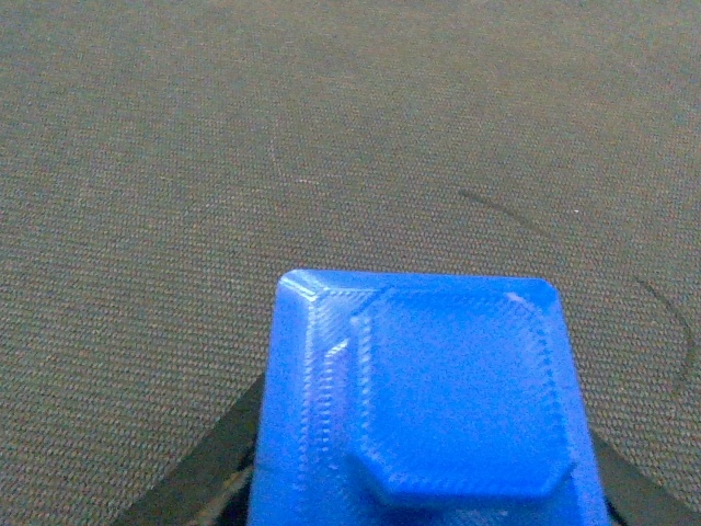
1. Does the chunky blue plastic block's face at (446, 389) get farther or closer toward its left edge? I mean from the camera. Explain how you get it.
Normal (right, down, forward): (0.13, -0.54, -0.83)
Result: Closer
